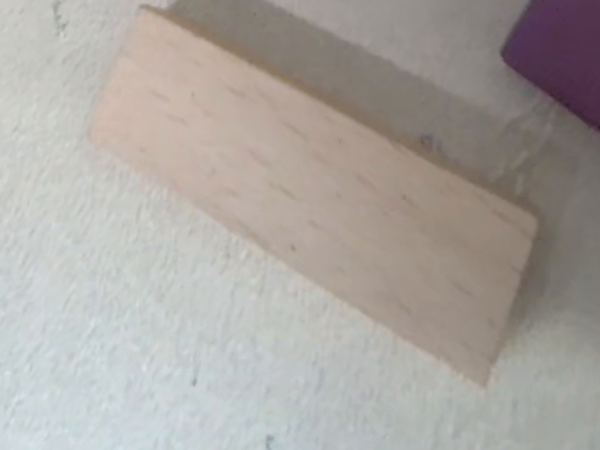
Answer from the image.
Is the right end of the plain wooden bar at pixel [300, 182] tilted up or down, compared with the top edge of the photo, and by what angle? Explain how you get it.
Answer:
Ends: right [512, 315]; left [114, 64]
Result: down by 32°
